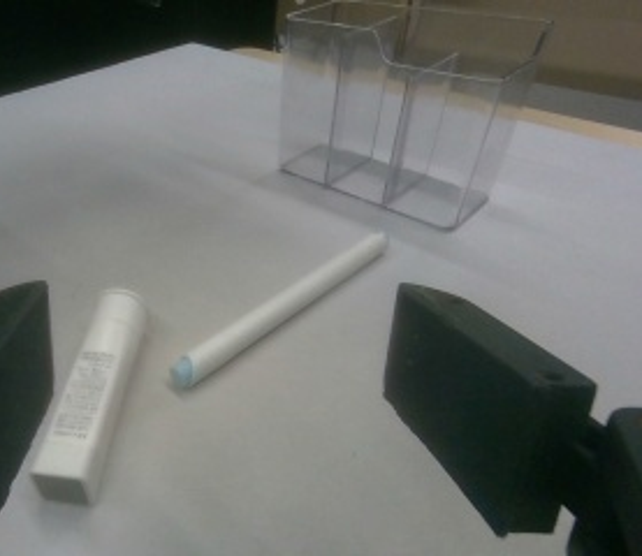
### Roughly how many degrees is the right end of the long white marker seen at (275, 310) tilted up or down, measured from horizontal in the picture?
34 deg up

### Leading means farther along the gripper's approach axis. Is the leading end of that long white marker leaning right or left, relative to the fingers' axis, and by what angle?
54 deg right

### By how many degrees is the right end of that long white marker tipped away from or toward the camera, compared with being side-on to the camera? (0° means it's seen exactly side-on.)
38 deg away from the camera

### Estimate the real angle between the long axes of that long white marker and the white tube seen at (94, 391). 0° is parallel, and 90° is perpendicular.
41 deg

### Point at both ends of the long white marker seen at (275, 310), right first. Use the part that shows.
(385, 237) and (171, 380)

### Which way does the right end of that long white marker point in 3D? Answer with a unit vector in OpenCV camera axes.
[0.61, -0.42, 0.67]

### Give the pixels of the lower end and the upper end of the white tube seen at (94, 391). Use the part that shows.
(57, 501) and (128, 291)

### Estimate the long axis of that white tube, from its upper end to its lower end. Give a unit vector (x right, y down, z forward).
[0.05, 0.66, -0.75]

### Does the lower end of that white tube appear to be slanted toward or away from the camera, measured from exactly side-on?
toward the camera

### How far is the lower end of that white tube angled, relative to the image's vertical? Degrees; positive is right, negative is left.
-19

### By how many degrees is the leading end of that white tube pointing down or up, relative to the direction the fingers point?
24 deg up

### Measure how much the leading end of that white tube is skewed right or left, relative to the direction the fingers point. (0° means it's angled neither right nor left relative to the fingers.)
11 deg right

